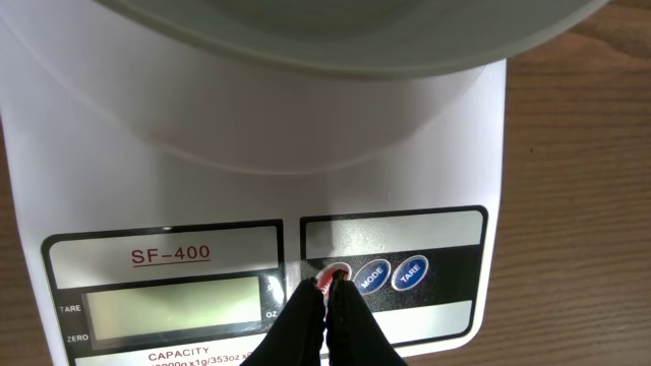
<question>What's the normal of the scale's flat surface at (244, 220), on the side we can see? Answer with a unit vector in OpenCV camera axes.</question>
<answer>x=0.19, y=0.23, z=-0.95</answer>
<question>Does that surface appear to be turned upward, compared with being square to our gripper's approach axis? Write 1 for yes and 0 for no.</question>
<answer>1</answer>
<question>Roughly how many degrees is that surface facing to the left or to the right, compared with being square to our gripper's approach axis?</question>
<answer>12 degrees to the right</answer>
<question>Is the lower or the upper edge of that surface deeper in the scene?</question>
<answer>the lower edge</answer>
